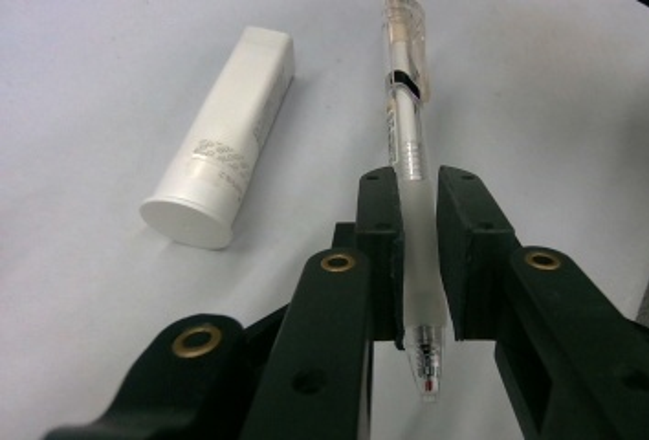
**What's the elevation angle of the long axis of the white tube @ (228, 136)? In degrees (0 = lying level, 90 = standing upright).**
3 degrees

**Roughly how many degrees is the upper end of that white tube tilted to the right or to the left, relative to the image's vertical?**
right by 26 degrees

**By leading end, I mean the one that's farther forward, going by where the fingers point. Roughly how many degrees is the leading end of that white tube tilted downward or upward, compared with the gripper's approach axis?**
up by 39 degrees

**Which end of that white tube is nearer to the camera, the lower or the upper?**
lower

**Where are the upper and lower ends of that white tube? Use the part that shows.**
(280, 29) and (178, 242)

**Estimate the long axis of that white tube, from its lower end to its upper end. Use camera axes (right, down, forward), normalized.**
(0.20, -0.83, 0.53)

